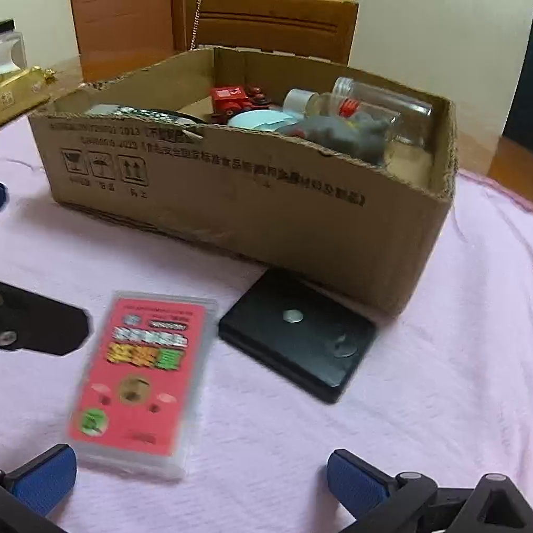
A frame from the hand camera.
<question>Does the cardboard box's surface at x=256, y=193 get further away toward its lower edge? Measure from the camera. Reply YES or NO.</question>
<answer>YES</answer>
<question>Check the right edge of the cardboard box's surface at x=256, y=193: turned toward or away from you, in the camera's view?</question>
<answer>toward</answer>
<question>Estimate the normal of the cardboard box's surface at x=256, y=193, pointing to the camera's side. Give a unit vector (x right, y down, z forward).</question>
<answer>x=-0.40, y=0.58, z=-0.71</answer>
